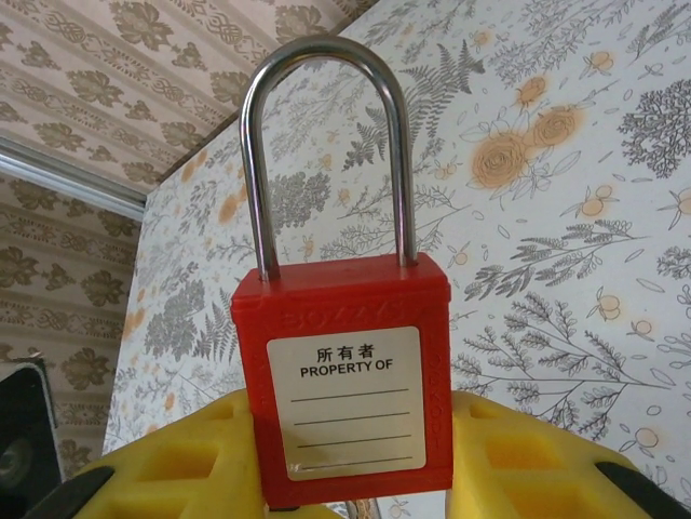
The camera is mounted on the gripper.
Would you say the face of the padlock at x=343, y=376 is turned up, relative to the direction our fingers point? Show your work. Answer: Normal (right, down, forward): x=0.01, y=0.27, z=-0.96
Fingers: x=0.00, y=-0.42, z=0.91
Result: Yes.
